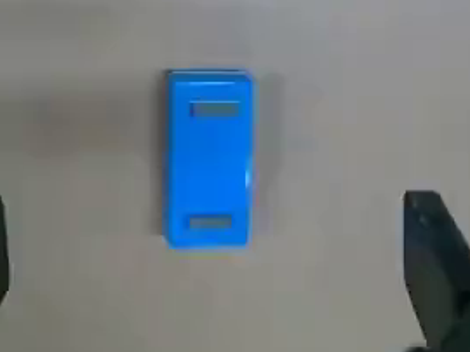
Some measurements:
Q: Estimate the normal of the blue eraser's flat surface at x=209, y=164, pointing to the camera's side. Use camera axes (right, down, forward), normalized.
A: [0.09, 0.36, -0.93]
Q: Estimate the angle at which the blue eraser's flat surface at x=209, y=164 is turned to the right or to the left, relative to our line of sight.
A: to the right by 3 degrees
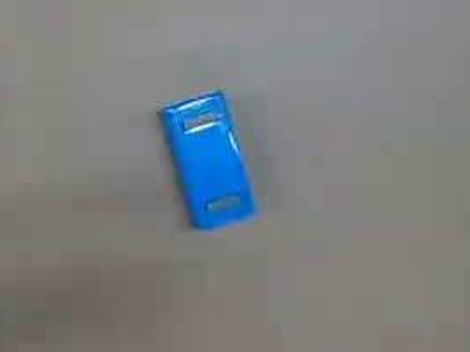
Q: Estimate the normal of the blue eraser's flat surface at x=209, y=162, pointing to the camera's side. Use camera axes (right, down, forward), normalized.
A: [0.13, 0.06, -0.99]
